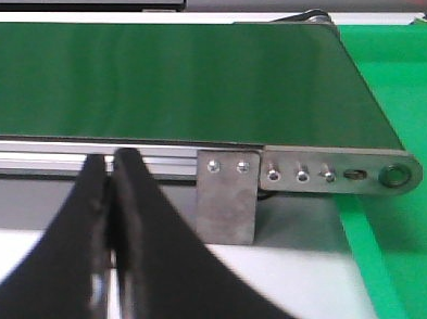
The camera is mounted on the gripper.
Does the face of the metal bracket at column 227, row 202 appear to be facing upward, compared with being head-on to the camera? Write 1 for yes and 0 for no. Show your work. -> Normal (right, down, forward): (0.05, 0.64, -0.77)
Result: 0
